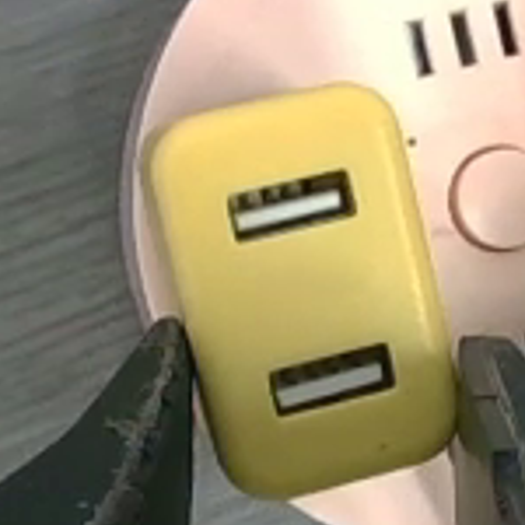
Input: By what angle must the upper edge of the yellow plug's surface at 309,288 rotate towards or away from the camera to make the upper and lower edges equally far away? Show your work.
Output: Normal (right, down, forward): (0.10, 0.01, -1.00)
Result: Turn it away from the camera by 2°
